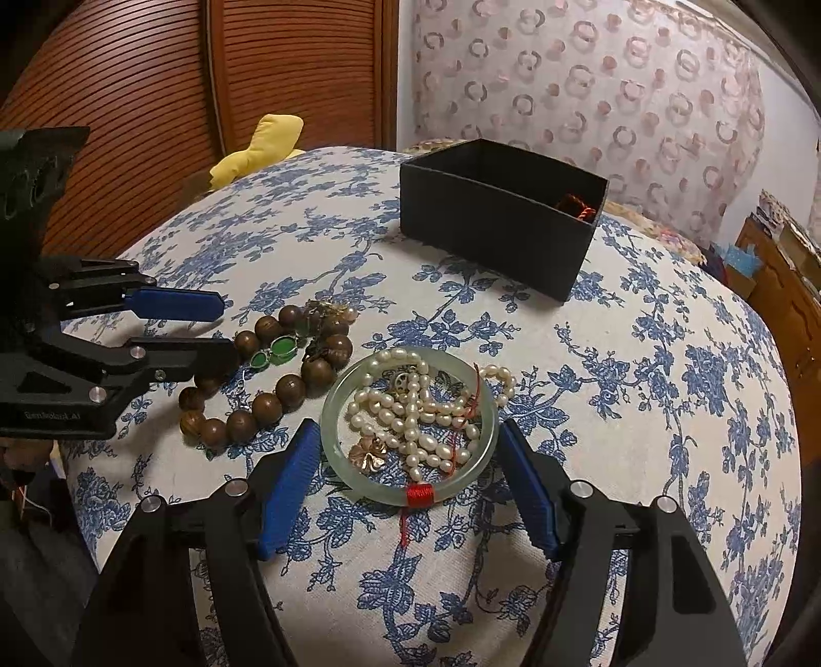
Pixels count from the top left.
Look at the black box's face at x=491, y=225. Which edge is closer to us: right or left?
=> Right.
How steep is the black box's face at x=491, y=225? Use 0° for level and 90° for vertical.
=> 88 degrees.
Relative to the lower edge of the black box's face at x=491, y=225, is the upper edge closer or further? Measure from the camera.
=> Closer.
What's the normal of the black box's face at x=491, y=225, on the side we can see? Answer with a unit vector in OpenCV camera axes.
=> (-0.58, 0.62, -0.53)
